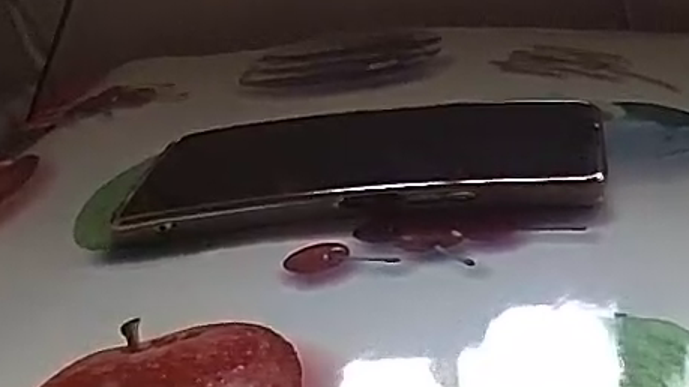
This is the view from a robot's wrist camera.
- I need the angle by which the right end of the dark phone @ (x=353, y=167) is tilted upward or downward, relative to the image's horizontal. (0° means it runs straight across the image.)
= up by 6 degrees
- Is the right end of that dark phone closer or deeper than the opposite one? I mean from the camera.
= closer
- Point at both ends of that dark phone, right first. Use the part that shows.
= (x=607, y=154) and (x=102, y=208)
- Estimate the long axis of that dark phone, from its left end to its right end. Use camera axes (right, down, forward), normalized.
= (0.98, -0.08, -0.18)
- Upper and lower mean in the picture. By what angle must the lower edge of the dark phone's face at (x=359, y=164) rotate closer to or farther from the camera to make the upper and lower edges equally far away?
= turn it farther from the camera by 65 degrees
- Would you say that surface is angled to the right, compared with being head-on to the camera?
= no
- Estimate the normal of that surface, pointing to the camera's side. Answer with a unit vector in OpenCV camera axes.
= (-0.16, -0.88, -0.45)
